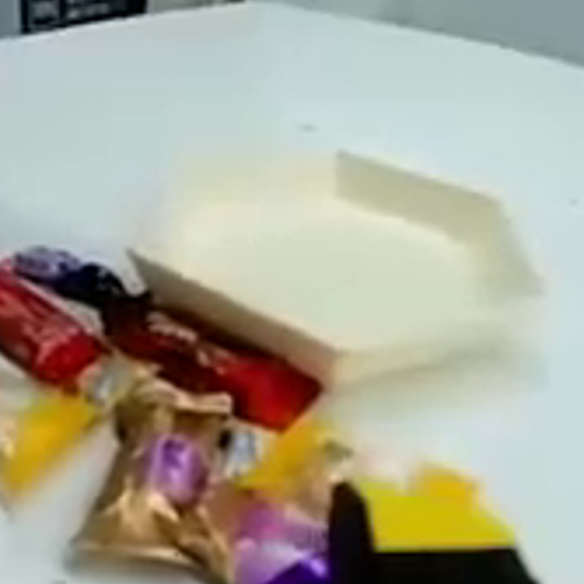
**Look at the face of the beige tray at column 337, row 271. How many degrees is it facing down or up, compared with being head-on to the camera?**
up by 62 degrees

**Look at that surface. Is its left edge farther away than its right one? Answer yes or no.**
no

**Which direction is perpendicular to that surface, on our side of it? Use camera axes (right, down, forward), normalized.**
[0.11, -0.86, -0.49]

